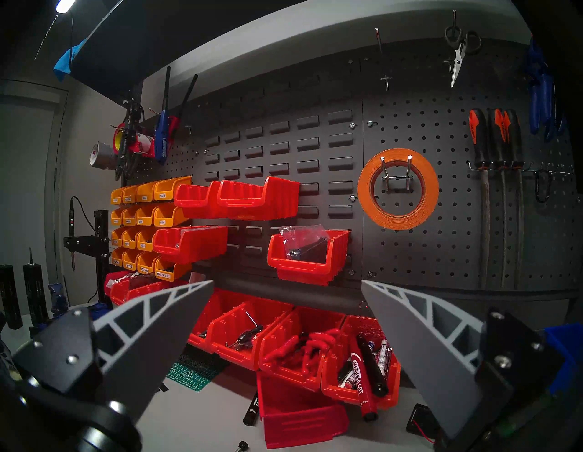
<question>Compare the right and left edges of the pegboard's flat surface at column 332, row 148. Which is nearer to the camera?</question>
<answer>Right.</answer>
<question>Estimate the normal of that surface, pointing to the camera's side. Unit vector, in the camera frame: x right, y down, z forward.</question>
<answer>x=-0.43, y=0.03, z=-0.90</answer>
